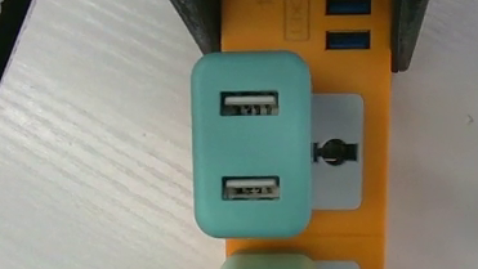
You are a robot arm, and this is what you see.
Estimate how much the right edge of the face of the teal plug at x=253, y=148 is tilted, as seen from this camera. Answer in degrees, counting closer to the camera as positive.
1
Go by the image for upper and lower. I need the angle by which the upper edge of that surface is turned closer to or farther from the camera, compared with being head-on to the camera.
0°
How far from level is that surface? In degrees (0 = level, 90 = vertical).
5°
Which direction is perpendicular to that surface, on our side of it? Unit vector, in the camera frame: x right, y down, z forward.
x=-0.05, y=-0.03, z=-1.00
